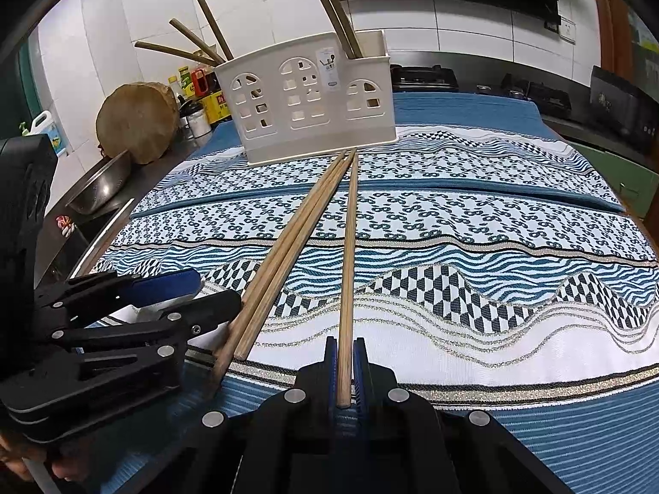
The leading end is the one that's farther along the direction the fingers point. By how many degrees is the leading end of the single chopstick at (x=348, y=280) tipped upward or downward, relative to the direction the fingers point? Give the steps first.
Ends: upper (x=354, y=151); lower (x=341, y=409)
Axis, lower to upper (right, down, forward): (0.09, -0.70, 0.71)
Fingers: (0.04, -0.14, 0.99)
Result: 37 degrees upward
